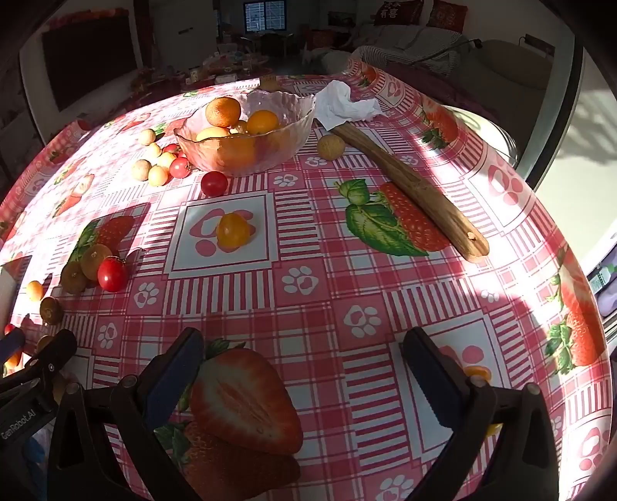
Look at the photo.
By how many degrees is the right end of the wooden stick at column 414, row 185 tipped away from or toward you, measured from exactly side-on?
35° toward me
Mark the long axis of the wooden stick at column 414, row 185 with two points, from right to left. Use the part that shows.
column 483, row 259 and column 335, row 124
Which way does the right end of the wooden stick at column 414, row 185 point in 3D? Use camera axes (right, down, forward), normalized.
(0.43, 0.72, -0.55)
